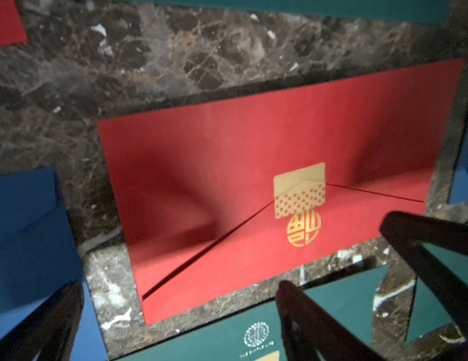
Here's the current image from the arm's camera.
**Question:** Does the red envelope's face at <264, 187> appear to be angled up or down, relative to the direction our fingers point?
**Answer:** up

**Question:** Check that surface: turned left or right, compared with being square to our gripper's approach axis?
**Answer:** right

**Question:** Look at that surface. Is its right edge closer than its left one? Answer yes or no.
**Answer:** no

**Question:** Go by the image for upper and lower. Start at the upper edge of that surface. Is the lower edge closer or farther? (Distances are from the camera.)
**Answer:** farther

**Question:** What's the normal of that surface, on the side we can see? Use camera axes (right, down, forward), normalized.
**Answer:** (0.49, 0.27, -0.83)

